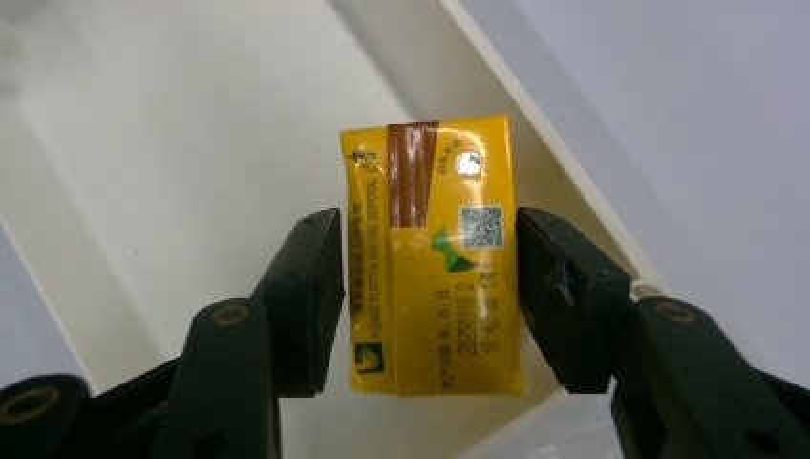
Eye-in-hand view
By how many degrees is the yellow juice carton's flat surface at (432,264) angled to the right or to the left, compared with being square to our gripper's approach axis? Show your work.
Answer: Normal (right, down, forward): x=-0.07, y=-0.06, z=-1.00
Fingers: x=-0.01, y=-0.31, z=0.95
Result: to the left by 5°
